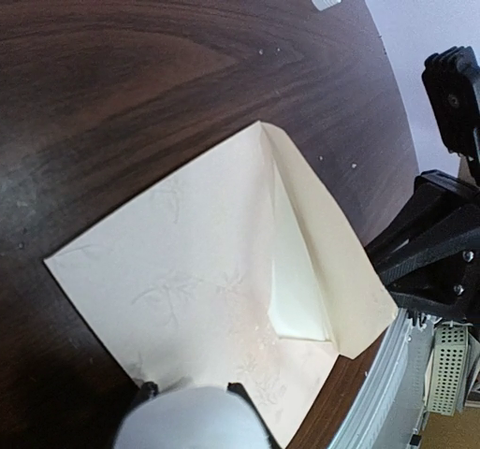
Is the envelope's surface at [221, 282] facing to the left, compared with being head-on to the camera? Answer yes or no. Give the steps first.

Normal (right, down, forward): (0.73, -0.08, -0.67)
Result: No

